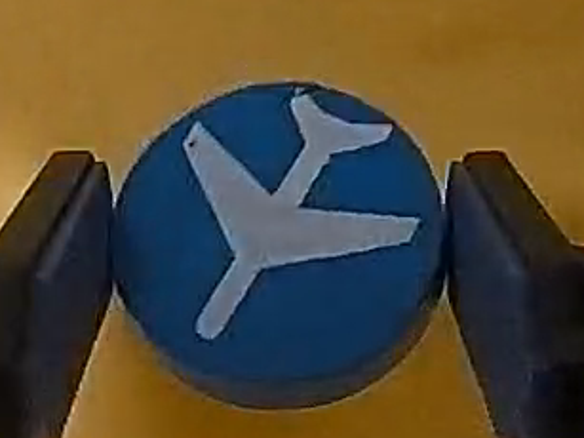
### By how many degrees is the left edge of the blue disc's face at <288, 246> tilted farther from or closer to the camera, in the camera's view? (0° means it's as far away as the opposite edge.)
2 degrees farther

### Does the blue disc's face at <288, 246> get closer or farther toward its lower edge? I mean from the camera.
closer

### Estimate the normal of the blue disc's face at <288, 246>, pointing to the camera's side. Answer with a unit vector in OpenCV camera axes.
[-0.02, -0.45, -0.89]

